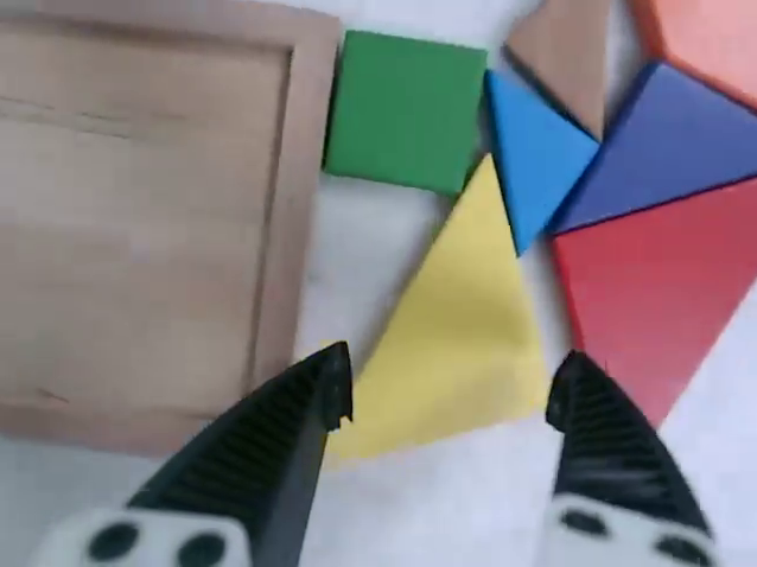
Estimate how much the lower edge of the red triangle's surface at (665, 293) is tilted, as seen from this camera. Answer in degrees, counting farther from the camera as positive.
9
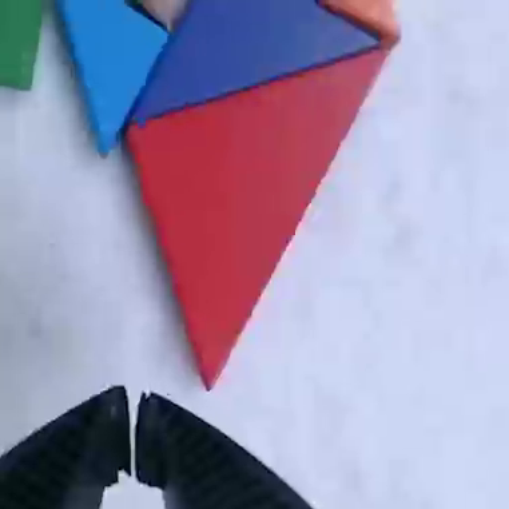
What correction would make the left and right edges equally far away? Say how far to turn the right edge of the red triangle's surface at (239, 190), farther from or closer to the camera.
Turn it closer to the camera by 12 degrees
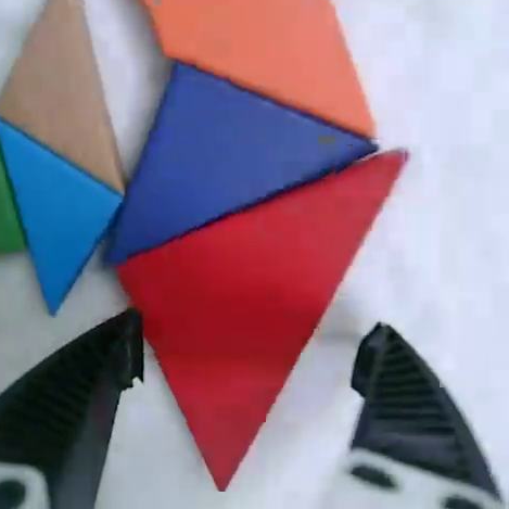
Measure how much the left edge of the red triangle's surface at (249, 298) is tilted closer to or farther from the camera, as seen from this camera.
Closer by 1 degree
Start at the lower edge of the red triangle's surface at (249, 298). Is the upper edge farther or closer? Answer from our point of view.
Closer
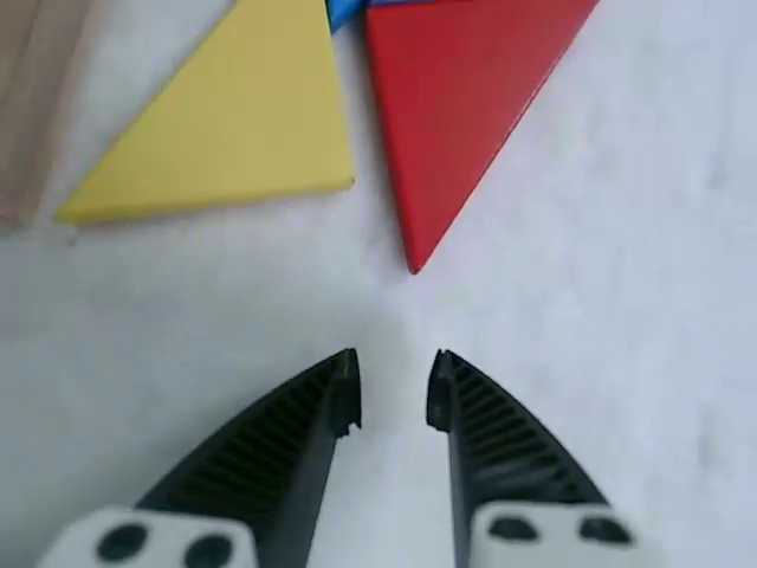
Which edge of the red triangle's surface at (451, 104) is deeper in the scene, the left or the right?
Right
